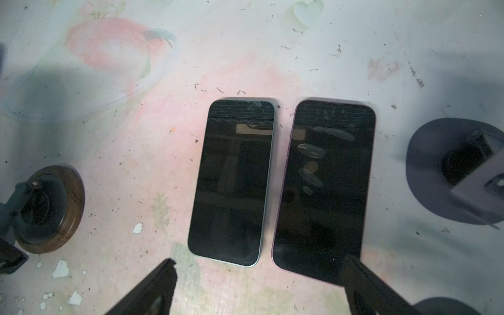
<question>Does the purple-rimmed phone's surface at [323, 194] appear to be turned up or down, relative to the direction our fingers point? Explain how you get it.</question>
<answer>Normal (right, down, forward): (-0.20, -0.20, -0.96)
Fingers: (0.01, -0.42, 0.91)
Result: Up</answer>
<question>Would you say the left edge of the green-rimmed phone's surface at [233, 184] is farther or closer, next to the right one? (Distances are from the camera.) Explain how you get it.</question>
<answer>Normal (right, down, forward): (-0.19, -0.20, -0.96)
Result: Farther</answer>
